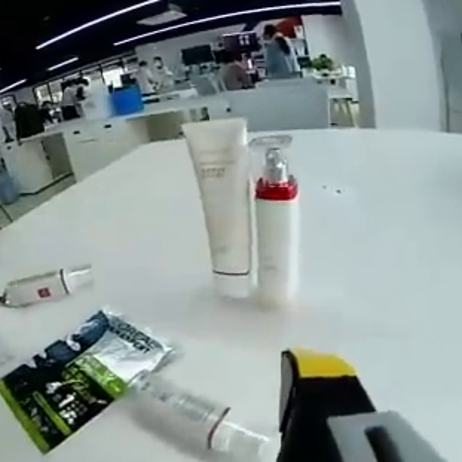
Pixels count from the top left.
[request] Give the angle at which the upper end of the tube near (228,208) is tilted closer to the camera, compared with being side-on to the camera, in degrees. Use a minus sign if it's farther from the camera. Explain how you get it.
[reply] Ends: upper (211,119); lower (237,298)
Axis, lower to upper (right, down, forward): [-0.12, -0.90, -0.42]
Result: 23
